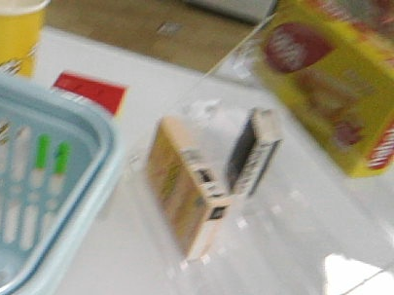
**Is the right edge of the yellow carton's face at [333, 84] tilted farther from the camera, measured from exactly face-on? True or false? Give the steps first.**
Normal (right, down, forward): x=-0.87, y=0.00, z=-0.49
Result: False.

